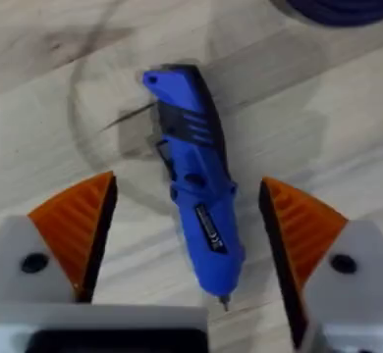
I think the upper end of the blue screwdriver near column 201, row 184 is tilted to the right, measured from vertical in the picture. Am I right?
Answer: No.
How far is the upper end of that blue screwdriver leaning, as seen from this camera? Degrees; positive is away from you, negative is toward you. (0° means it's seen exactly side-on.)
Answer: -17
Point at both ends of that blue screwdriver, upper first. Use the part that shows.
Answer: column 175, row 63 and column 228, row 310
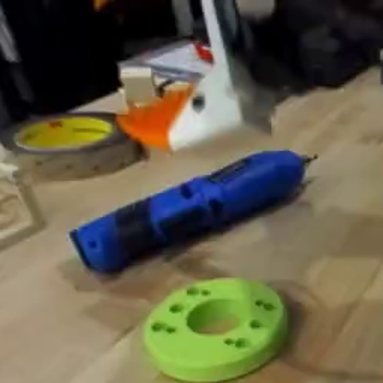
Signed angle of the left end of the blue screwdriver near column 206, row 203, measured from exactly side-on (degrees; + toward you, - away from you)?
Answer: 20
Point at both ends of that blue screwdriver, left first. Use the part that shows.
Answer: column 79, row 255 and column 316, row 159
